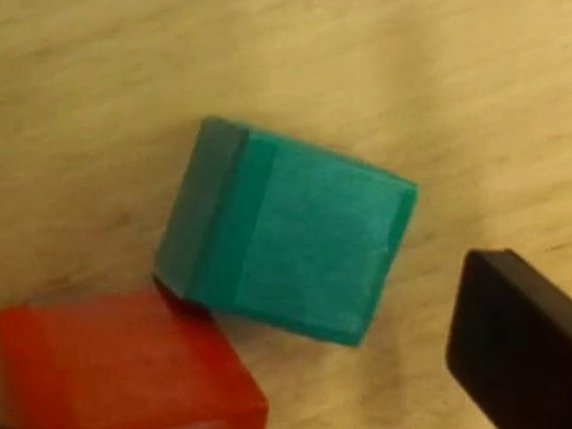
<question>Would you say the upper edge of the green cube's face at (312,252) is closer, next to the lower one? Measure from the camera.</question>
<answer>yes</answer>
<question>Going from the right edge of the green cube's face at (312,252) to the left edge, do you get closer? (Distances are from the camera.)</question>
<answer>yes</answer>
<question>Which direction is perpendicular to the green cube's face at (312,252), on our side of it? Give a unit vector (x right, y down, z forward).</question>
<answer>(0.34, 0.17, -0.93)</answer>
